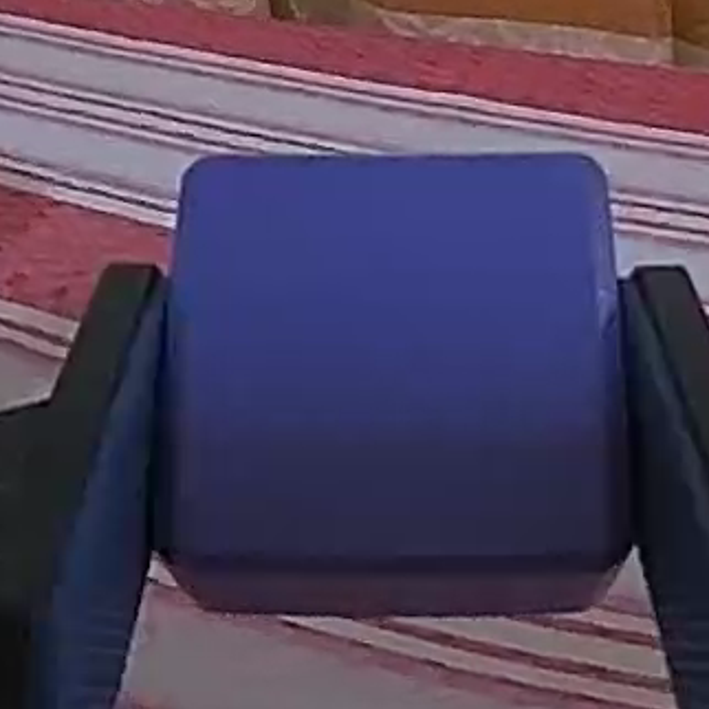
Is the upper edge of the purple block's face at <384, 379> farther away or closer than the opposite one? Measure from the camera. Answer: farther away
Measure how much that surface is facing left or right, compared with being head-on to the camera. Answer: 4° left
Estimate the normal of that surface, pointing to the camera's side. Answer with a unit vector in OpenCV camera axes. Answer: (-0.08, -0.39, -0.92)
